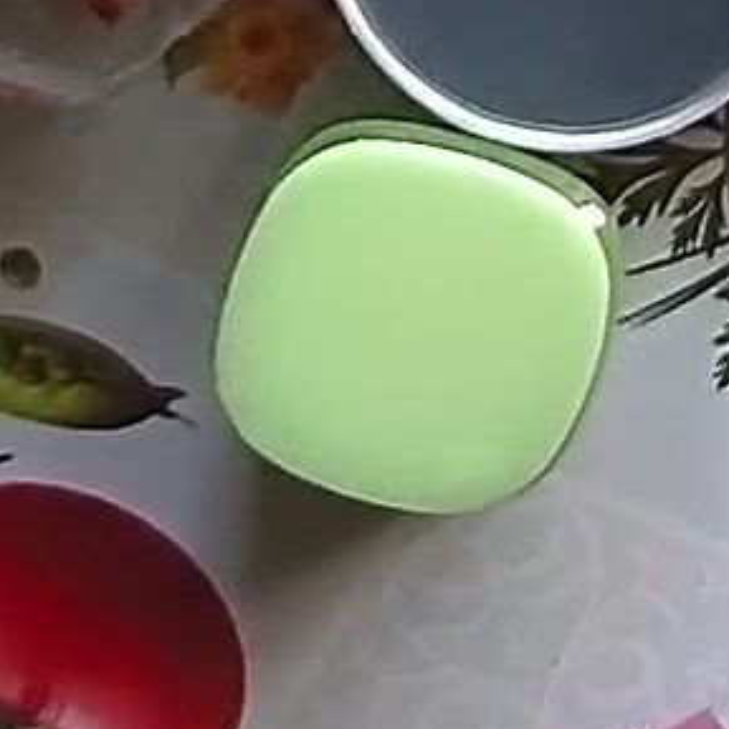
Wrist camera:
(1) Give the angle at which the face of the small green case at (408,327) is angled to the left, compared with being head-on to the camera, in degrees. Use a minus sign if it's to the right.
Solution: 3
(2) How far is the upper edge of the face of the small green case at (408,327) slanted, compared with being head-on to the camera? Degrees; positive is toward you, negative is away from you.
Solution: 4
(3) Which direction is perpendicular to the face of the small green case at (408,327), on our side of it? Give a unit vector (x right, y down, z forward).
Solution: [-0.08, 0.10, -0.99]
